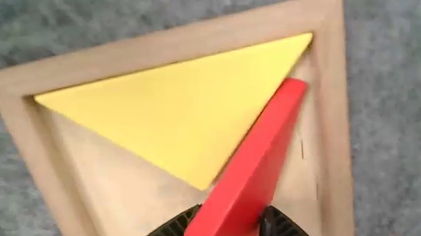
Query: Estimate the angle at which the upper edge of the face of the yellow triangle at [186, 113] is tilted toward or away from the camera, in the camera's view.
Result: toward the camera by 11 deg
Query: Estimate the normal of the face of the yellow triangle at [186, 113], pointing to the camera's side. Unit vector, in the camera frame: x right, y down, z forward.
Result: x=0.05, y=0.20, z=-0.98
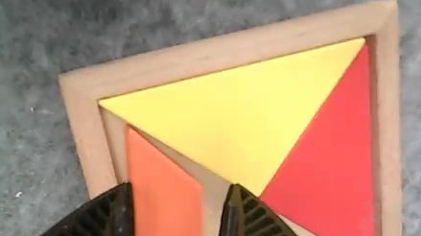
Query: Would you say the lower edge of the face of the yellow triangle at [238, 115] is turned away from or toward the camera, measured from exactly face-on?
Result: away from the camera
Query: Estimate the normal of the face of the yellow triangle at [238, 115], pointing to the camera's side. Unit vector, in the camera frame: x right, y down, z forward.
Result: x=0.38, y=0.22, z=-0.90
